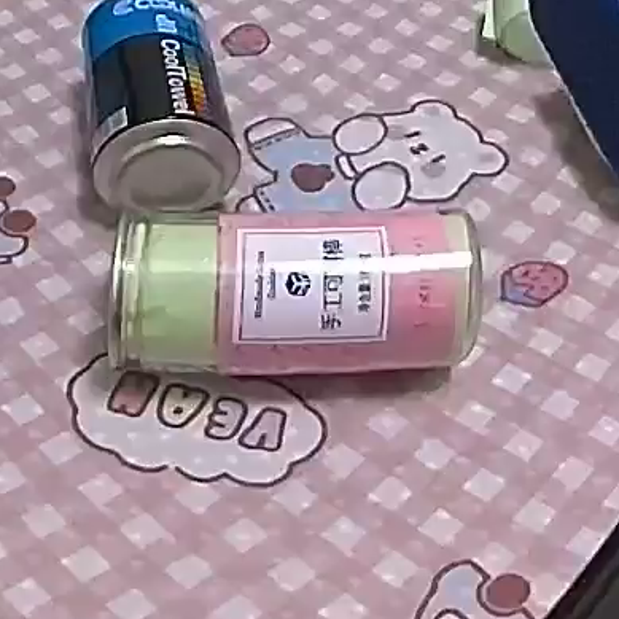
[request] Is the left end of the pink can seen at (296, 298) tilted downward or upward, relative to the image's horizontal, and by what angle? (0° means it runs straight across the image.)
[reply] 0 degrees.
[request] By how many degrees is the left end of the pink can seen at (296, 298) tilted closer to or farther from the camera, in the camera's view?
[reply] Closer by 4 degrees.
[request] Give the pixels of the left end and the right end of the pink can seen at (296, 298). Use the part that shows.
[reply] (110, 289) and (482, 290)
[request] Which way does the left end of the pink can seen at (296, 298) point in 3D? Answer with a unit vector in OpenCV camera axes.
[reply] [-1.00, -0.02, -0.08]
